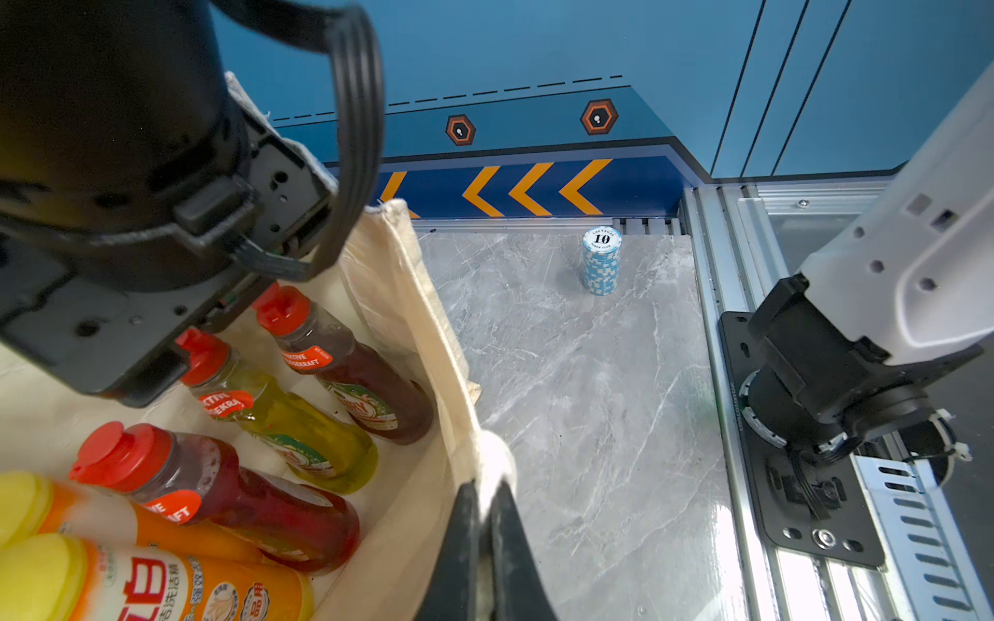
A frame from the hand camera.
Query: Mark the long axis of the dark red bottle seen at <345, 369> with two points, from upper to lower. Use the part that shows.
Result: <268, 287> and <416, 444>
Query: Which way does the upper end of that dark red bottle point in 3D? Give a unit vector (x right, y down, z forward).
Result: [-0.26, -0.66, -0.70]
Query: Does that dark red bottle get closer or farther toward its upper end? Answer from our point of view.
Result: closer
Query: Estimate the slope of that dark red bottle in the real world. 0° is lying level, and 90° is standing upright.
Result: 82°
